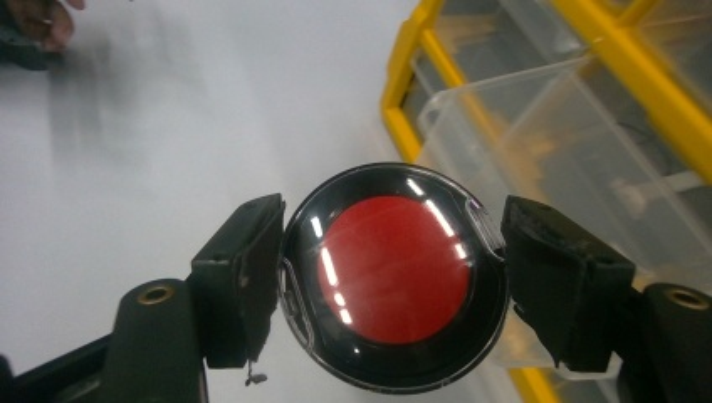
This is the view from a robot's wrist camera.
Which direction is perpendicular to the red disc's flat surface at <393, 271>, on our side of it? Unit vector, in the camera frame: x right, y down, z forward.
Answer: x=0.00, y=-0.43, z=-0.90
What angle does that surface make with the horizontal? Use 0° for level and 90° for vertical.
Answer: 11 degrees
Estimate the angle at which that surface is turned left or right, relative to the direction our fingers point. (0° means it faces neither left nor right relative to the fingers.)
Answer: Left by 1 degree
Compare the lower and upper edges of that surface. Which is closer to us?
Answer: Lower
